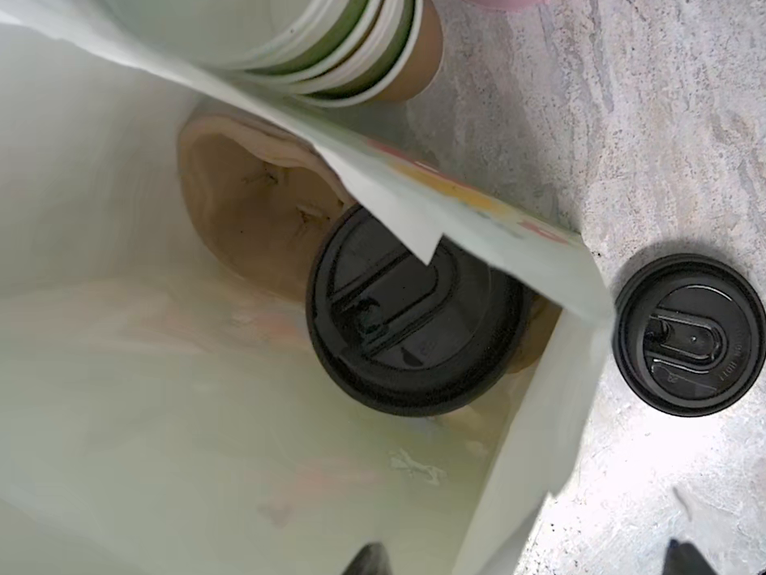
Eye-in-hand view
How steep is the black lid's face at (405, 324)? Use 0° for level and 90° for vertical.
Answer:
9 deg
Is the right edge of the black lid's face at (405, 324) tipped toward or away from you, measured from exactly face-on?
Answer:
toward
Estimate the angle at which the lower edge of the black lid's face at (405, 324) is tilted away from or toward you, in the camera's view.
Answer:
5 deg away
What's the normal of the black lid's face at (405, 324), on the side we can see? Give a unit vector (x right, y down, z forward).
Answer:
[-0.33, 0.01, -0.94]
